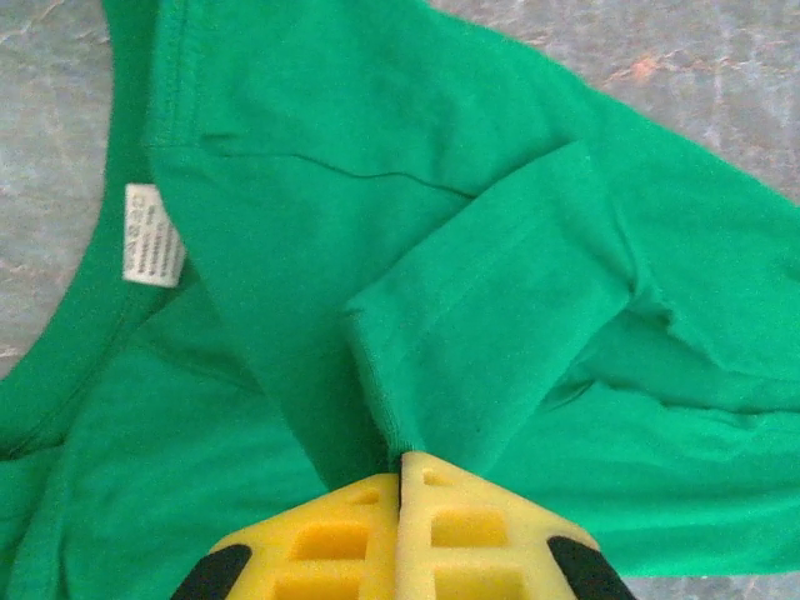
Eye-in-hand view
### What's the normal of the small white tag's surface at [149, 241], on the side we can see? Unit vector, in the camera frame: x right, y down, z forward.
x=0.36, y=0.05, z=-0.93

